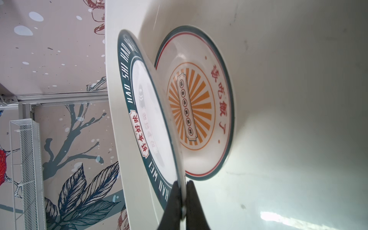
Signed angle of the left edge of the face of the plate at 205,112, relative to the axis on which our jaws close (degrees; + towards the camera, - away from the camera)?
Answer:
-53
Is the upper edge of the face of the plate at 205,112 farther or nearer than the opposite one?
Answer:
nearer
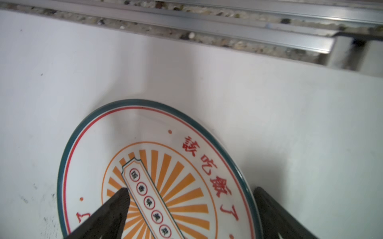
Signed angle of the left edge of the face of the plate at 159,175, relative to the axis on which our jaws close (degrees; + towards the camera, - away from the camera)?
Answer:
-18
